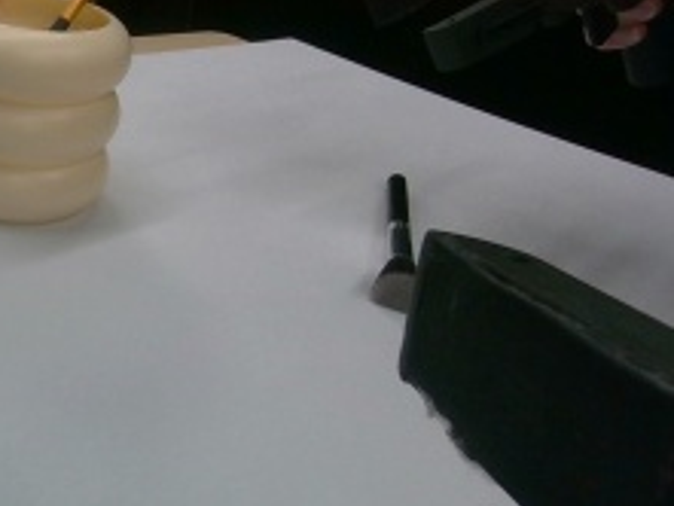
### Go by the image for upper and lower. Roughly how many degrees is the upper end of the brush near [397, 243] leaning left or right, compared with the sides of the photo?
right by 2°

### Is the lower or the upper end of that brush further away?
upper

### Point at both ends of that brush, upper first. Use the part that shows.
[399, 175] and [395, 311]

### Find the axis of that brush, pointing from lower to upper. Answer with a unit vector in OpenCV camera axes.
(0.08, -0.43, 0.90)

